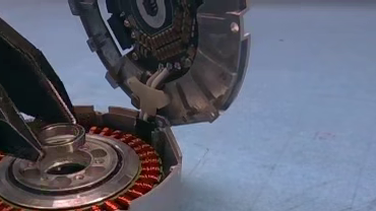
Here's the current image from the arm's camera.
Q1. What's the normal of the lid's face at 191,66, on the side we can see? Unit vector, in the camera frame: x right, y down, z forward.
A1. x=-0.67, y=0.34, z=-0.66

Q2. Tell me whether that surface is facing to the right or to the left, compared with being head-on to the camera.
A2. to the left

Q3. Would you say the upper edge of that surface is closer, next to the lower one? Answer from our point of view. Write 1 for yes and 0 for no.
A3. 1

